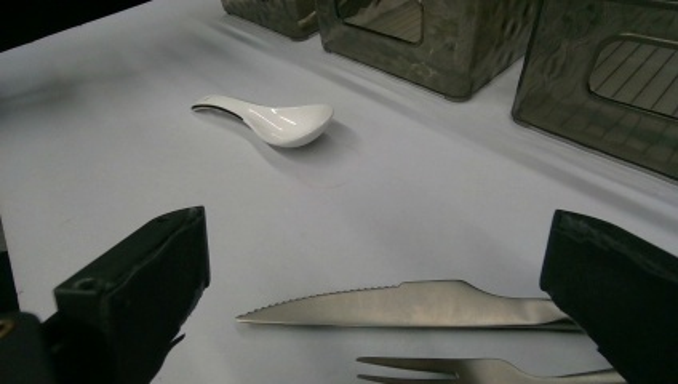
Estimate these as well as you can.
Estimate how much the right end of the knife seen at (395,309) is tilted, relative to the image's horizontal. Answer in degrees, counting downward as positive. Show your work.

Ends: right (574,306); left (238,310)
Result: -1

